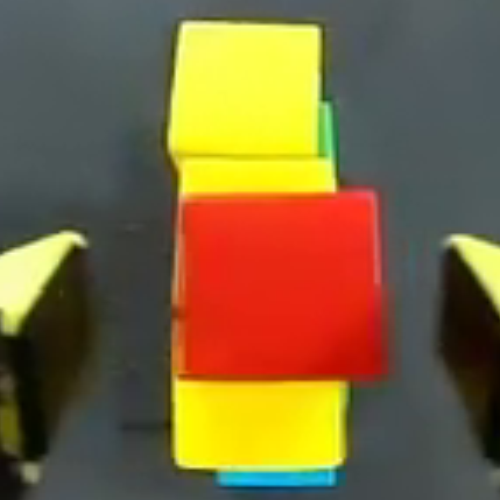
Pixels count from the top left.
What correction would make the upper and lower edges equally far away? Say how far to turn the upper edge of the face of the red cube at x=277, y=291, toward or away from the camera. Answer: Turn it away from the camera by 3 degrees.
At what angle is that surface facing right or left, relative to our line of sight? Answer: 0 degrees.
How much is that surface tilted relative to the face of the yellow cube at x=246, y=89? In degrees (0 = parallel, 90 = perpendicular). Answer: 10 degrees.
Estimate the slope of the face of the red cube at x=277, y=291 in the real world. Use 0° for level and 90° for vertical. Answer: 11 degrees.
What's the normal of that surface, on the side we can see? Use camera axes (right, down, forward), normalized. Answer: (-0.04, 0.00, -1.00)
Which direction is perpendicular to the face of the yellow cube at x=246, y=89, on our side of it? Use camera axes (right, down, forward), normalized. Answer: (0.00, -0.17, -0.98)
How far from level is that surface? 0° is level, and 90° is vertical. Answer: 2 degrees.
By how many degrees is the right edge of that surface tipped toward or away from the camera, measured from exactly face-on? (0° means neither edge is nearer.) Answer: 0 degrees.
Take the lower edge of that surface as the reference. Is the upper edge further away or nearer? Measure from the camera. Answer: Further away.
